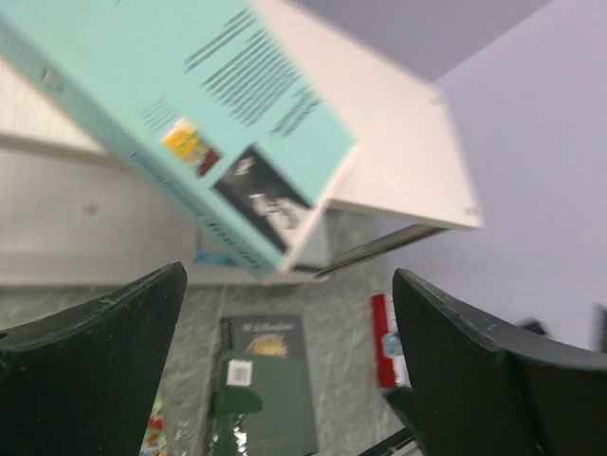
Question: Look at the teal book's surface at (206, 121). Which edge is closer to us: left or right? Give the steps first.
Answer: Normal (right, down, forward): x=0.62, y=-0.27, z=-0.73
Result: left

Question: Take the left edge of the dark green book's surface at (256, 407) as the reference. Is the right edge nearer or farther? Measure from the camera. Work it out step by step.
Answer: Normal (right, down, forward): x=0.65, y=-0.32, z=-0.69
Result: farther

